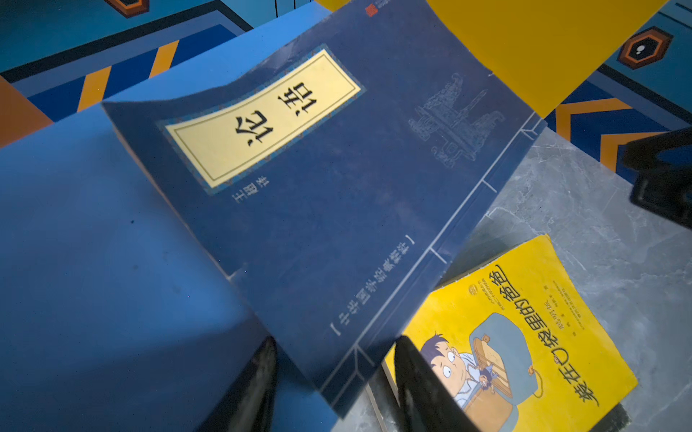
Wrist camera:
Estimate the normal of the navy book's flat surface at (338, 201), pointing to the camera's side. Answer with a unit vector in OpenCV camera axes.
(0.22, -0.37, -0.90)
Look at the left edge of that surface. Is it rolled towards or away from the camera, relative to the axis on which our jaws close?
towards the camera
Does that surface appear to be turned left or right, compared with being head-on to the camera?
right
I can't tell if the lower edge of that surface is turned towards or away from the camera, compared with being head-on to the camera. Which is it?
towards the camera
